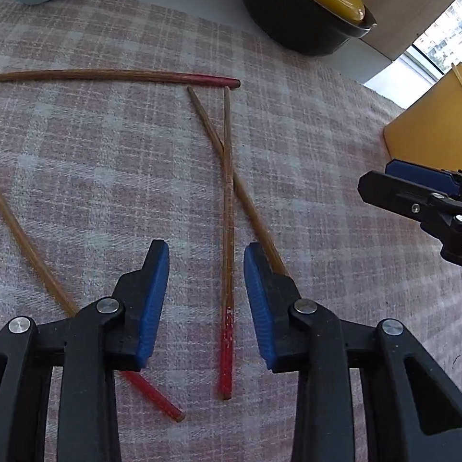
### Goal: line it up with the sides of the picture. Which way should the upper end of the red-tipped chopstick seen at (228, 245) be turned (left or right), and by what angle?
0 degrees

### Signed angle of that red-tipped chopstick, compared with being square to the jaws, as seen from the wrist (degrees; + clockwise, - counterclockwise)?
2

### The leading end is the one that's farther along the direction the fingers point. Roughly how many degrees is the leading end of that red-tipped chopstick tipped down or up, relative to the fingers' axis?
50 degrees up

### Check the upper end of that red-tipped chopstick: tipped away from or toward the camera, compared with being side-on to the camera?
away

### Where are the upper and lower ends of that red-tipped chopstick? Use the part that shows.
(226, 88) and (225, 399)

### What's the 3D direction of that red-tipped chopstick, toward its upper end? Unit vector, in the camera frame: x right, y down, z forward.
x=-0.01, y=-0.97, z=0.25

